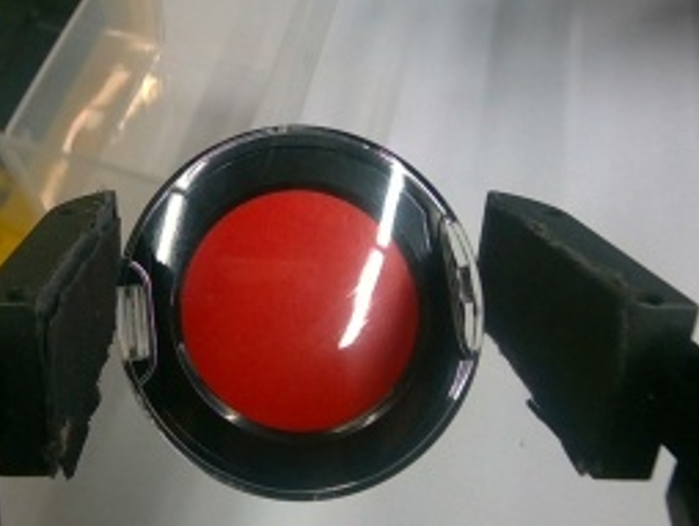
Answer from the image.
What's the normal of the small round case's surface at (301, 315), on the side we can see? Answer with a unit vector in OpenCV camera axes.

[0.18, -0.13, -0.97]

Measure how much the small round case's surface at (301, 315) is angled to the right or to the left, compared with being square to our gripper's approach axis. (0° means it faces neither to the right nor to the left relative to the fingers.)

To the right by 1°.

